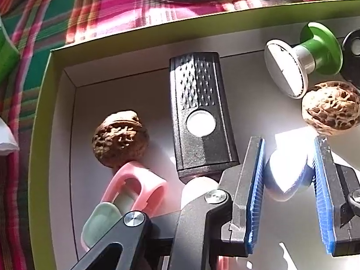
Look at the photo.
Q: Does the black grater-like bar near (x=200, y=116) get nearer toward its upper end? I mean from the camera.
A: nope
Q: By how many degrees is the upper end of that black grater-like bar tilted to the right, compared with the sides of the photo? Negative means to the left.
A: -6
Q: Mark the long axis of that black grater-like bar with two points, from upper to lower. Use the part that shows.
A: (x=195, y=52) and (x=209, y=180)
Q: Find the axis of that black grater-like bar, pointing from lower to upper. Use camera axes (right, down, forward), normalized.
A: x=-0.06, y=-0.91, z=0.41
